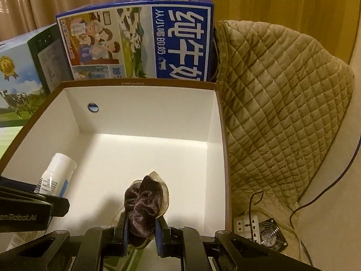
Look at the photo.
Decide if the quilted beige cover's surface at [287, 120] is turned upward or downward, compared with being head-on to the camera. down
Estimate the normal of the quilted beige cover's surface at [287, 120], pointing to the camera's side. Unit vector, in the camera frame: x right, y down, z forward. [0.04, 0.56, -0.82]
